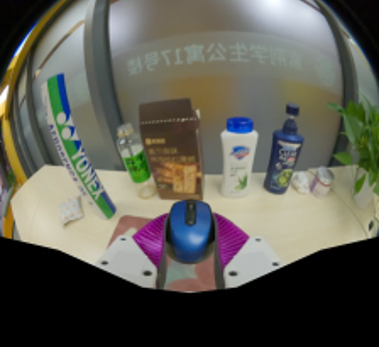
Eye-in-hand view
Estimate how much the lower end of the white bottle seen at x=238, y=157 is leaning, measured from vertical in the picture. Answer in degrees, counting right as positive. -6
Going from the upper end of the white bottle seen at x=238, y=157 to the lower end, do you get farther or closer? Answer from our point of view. farther
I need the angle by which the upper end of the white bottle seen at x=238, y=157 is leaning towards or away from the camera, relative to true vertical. 3° away from the camera
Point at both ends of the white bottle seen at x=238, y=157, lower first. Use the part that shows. x=232, y=197 and x=240, y=117
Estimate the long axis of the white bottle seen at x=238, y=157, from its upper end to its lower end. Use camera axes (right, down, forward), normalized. (0.08, 0.80, 0.59)
